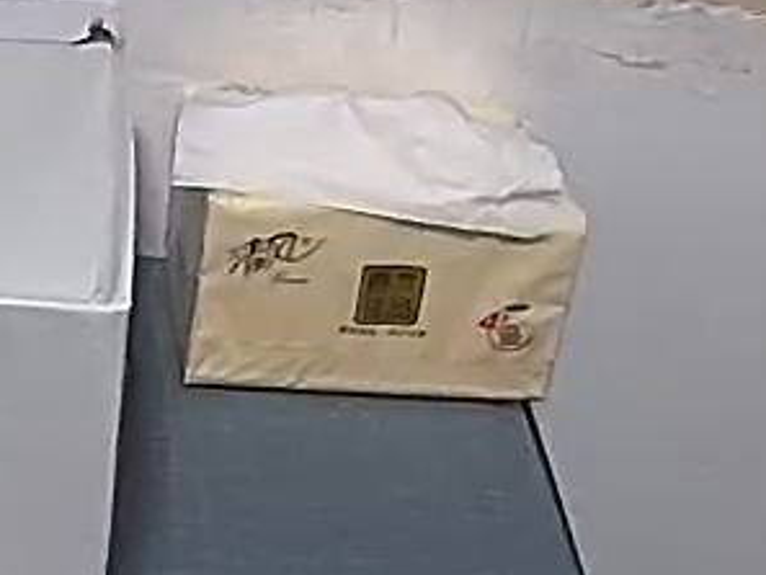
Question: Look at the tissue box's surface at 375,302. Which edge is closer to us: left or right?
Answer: the left edge

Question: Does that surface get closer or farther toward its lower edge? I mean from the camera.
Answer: farther

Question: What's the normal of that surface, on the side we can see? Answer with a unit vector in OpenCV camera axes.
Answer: [0.18, 0.53, -0.83]

